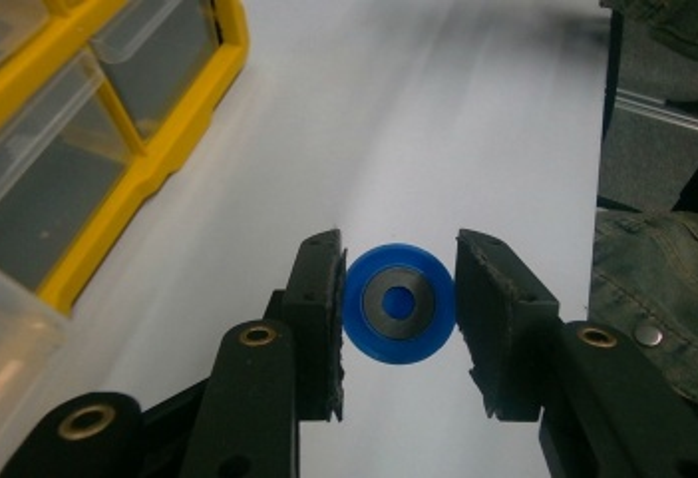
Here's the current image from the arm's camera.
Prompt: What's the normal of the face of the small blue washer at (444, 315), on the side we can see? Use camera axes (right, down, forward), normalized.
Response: [-0.04, -0.22, -0.98]

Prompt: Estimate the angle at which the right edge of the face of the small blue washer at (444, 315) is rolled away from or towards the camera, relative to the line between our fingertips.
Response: towards by 1°

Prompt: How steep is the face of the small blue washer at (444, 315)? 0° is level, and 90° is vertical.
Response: 18°

